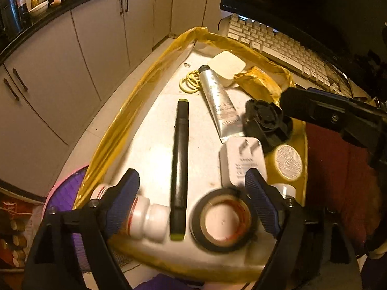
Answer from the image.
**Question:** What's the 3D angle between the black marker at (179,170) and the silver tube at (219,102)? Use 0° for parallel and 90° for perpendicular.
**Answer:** 24 degrees.

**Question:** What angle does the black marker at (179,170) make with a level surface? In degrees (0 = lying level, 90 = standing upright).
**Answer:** 2 degrees.

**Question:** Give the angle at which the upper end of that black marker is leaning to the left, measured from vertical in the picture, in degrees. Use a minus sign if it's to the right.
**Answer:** -2

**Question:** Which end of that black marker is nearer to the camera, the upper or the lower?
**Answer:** The lower end.

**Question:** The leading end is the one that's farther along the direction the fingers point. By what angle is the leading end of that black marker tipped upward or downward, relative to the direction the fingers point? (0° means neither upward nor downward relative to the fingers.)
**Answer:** 45 degrees upward.

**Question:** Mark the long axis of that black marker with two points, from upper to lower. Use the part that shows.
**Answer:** (183,98) and (177,240)

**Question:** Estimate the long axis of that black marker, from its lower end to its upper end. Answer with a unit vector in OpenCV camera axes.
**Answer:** (0.01, -0.92, 0.40)

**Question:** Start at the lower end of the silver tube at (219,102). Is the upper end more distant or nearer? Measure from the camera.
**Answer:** More distant.

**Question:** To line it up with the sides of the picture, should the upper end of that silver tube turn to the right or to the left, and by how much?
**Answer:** Turn it 24 degrees to the right.

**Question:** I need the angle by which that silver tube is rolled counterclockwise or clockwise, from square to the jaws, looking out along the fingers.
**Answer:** 23 degrees counterclockwise.

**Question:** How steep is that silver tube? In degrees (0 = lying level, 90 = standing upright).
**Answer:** 11 degrees.

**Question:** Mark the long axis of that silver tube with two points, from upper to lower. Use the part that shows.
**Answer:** (202,65) and (235,139)

